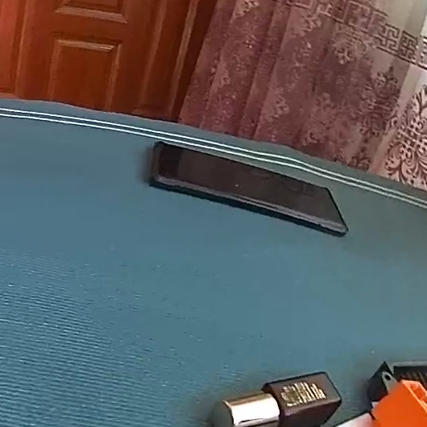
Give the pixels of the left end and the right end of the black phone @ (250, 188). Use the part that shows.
(148, 161) and (350, 219)
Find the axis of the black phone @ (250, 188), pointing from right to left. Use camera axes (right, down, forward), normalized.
[-0.95, -0.24, -0.18]
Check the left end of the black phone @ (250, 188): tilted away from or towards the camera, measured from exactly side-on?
towards the camera
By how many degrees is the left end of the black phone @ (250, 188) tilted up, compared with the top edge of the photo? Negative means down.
16
